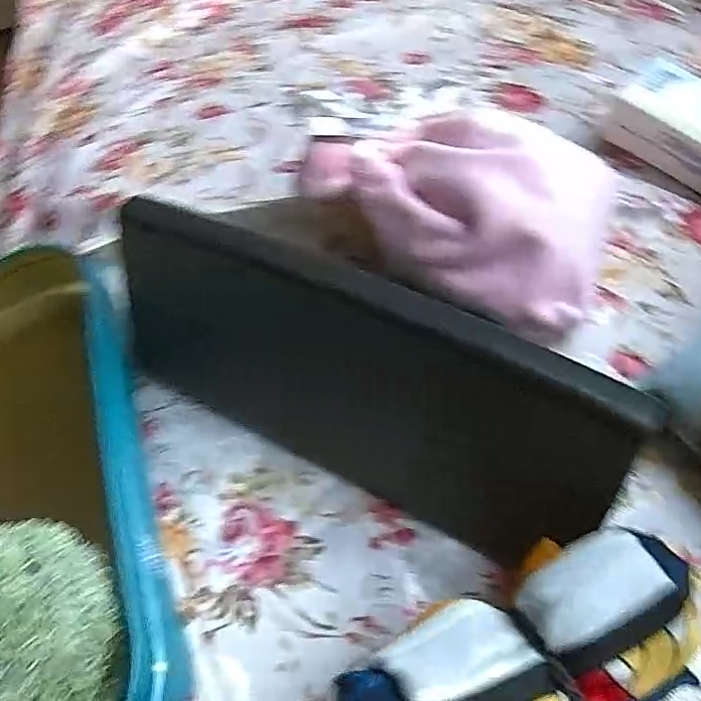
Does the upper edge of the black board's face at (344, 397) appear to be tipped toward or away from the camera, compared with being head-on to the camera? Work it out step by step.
Normal (right, down, forward): (-0.55, 0.47, -0.69)
Result: toward
